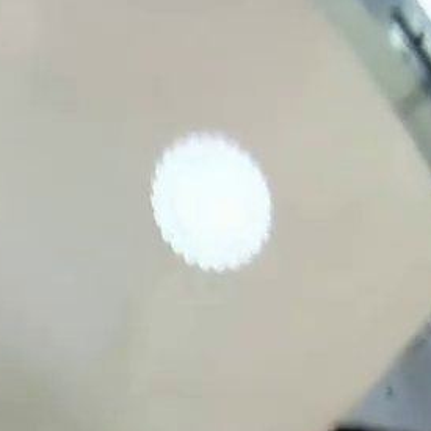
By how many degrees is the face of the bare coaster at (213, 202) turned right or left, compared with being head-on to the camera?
22° right
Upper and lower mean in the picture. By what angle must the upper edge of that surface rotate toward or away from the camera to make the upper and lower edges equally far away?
turn it 12° toward the camera
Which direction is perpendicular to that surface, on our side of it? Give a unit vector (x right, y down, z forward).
(0.37, -0.16, -0.91)
